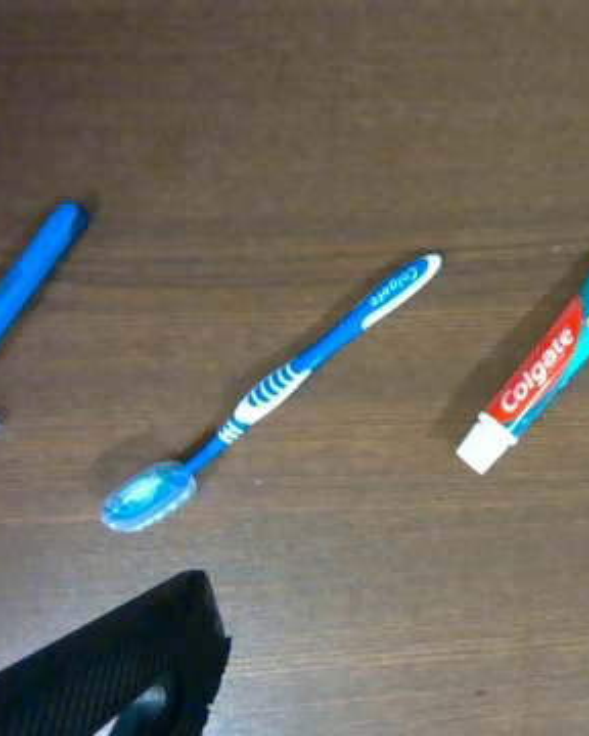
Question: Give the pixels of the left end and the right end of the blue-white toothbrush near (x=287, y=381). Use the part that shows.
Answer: (x=114, y=532) and (x=435, y=252)

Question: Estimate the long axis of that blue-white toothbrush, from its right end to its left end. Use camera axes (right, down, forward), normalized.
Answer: (-0.72, 0.67, 0.17)

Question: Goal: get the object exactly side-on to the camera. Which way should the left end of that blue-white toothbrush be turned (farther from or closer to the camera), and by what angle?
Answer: turn it 12° closer to the camera

